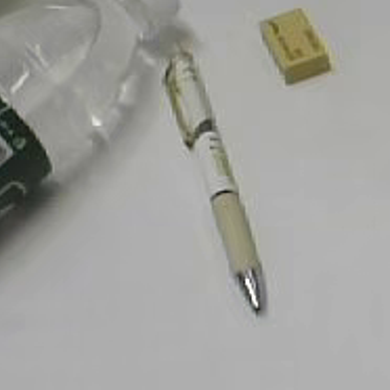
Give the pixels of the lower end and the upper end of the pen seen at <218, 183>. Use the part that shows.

<262, 312> and <173, 51>

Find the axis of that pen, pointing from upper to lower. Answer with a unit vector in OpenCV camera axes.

[0.23, 0.74, -0.63]

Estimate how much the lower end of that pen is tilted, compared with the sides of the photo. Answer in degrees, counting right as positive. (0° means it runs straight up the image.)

19

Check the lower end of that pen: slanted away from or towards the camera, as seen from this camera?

Towards

